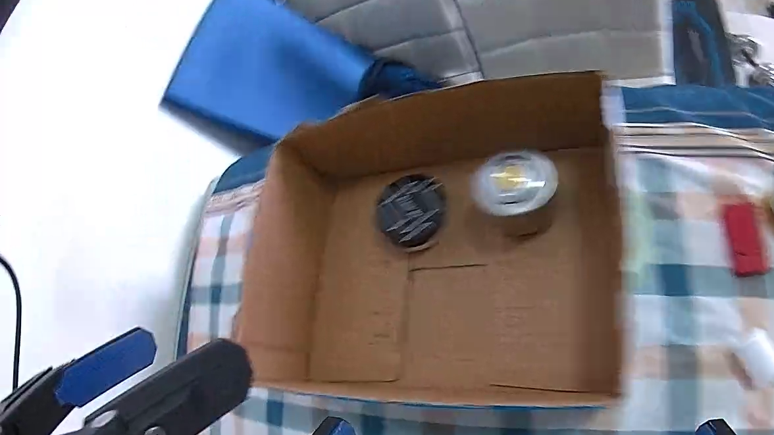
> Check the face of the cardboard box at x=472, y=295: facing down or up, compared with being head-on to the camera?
Up.
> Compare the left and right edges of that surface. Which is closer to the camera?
Right.
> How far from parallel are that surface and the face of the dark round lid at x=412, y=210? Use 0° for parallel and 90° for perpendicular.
7 deg.
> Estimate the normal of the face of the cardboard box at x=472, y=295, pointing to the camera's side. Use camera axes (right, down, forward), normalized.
x=-0.50, y=-0.38, z=-0.78
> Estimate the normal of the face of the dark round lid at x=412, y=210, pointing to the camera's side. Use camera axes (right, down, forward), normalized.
x=-0.38, y=-0.40, z=-0.84
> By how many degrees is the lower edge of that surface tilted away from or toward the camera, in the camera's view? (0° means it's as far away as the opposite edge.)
Toward by 26 deg.
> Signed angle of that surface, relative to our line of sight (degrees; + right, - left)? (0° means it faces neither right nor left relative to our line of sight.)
-21
